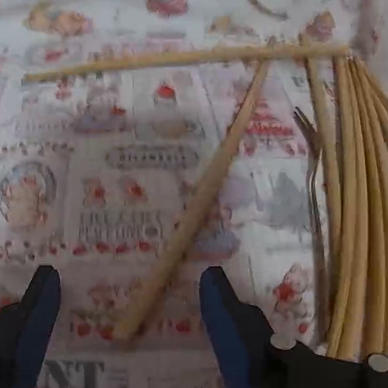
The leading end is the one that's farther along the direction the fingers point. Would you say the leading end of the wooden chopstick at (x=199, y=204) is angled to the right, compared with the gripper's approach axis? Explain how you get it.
Ends: upper (x=267, y=62); lower (x=121, y=342)
Axis, lower to upper (right, down, forward): x=0.39, y=-0.72, z=0.58
Fingers: x=-0.20, y=-0.29, z=0.94
Result: yes

